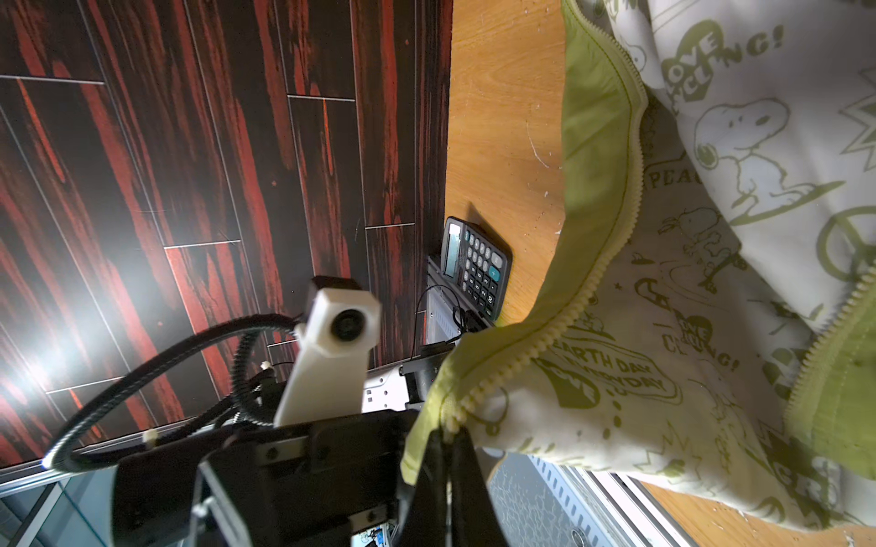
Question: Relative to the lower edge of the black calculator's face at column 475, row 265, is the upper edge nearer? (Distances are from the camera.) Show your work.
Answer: Normal (right, down, forward): (-0.85, 0.23, -0.48)
Result: yes

